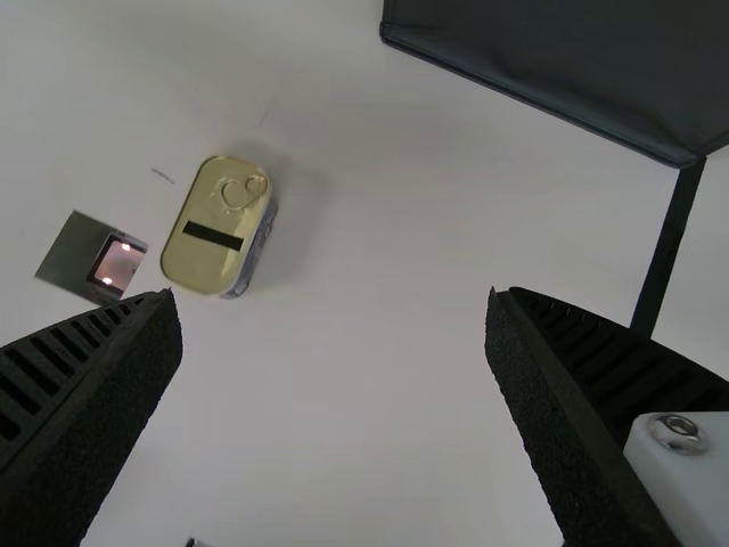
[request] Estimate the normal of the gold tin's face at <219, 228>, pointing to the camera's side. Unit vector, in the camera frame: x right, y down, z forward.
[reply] [0.07, -0.21, -0.97]
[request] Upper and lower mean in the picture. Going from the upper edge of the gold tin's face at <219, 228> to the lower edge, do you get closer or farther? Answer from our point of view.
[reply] closer
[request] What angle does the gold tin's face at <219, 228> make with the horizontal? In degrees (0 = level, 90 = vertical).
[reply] 3 degrees
